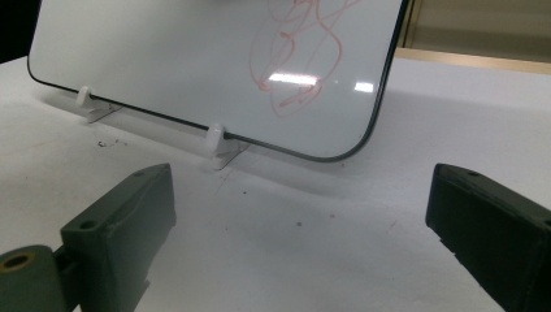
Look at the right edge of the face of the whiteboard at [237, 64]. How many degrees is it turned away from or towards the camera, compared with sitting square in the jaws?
24 degrees towards

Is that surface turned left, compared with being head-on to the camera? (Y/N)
Y

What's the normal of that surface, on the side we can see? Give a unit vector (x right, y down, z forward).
x=-0.40, y=-0.07, z=-0.91

